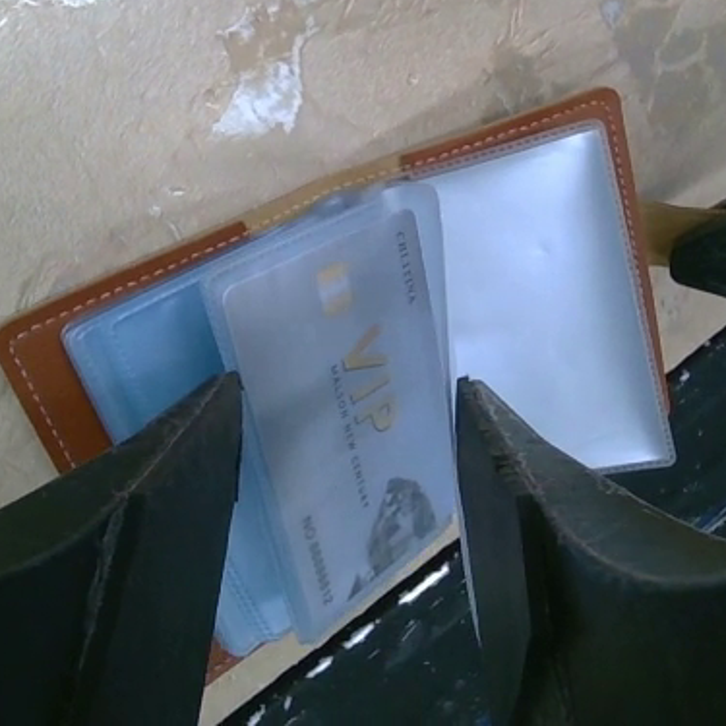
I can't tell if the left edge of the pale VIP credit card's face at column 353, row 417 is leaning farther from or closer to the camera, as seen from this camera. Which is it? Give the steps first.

Normal (right, down, forward): [0.53, 0.29, -0.80]
Result: Closer to the camera.

